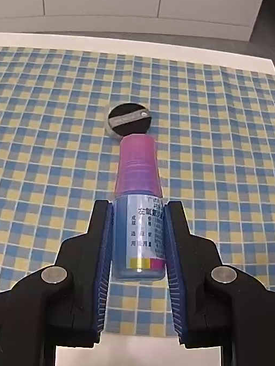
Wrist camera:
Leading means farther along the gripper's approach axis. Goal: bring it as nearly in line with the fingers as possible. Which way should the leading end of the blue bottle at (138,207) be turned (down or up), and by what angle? Turn it down by 32 deg
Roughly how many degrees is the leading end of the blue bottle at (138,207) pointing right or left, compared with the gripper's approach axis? Right by 1 deg
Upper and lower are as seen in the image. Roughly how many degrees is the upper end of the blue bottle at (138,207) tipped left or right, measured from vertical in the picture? 0 deg
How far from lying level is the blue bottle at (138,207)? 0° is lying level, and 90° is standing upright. 3 deg
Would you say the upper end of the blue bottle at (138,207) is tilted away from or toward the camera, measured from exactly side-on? Away from the camera
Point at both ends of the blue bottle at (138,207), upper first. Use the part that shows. (139,133) and (138,279)
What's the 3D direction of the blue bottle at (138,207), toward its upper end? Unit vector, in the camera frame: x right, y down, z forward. x=0.01, y=-0.84, z=0.55
